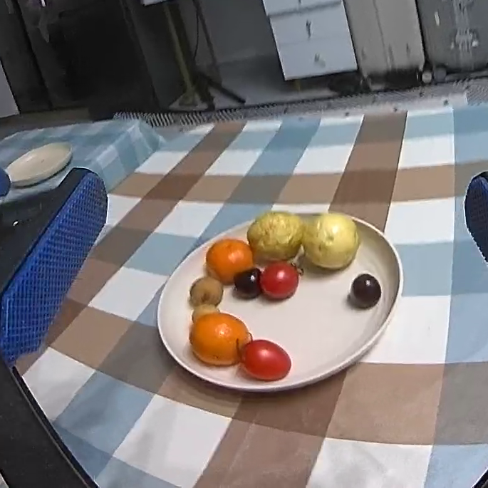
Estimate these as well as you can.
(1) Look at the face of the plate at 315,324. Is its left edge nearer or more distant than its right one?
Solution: more distant
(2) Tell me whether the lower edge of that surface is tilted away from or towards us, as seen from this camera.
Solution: towards us
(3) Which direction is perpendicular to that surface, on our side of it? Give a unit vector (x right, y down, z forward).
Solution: [-0.30, -0.74, -0.60]
